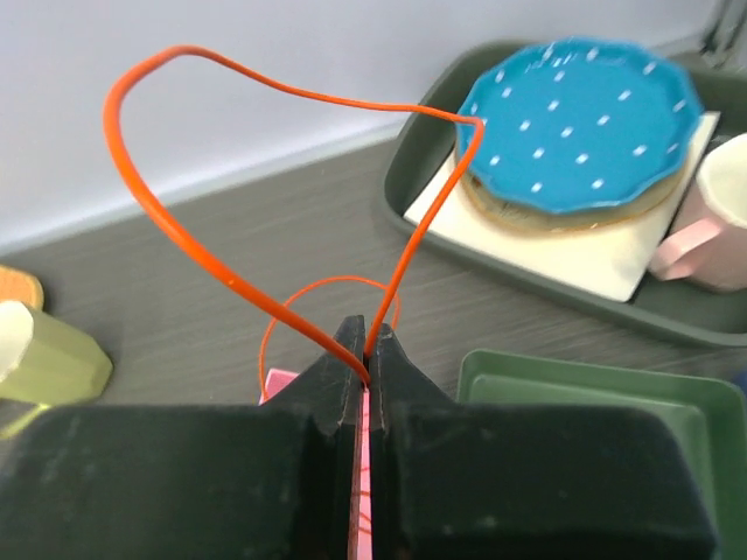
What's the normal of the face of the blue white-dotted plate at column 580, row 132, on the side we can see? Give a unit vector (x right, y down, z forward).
x=-0.30, y=-0.41, z=-0.86

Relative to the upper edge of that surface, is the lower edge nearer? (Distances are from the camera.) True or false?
true

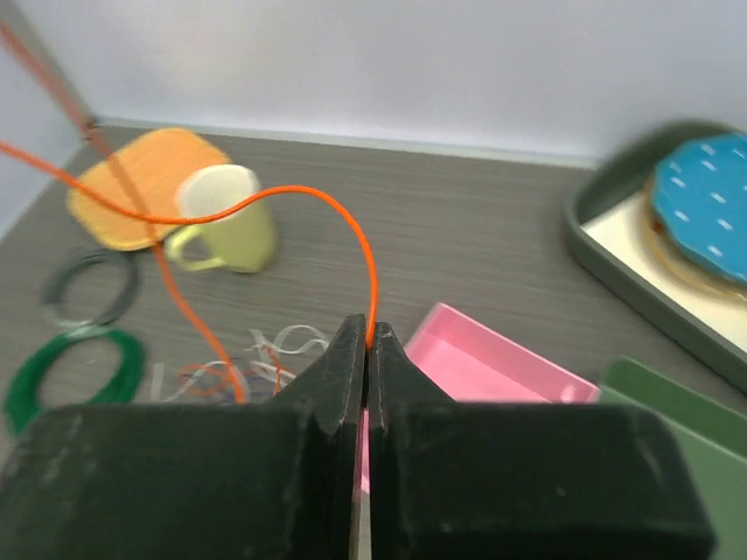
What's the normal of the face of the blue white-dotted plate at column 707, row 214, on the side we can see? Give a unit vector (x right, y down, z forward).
x=-0.13, y=-0.54, z=-0.83

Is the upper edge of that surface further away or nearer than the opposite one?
further away

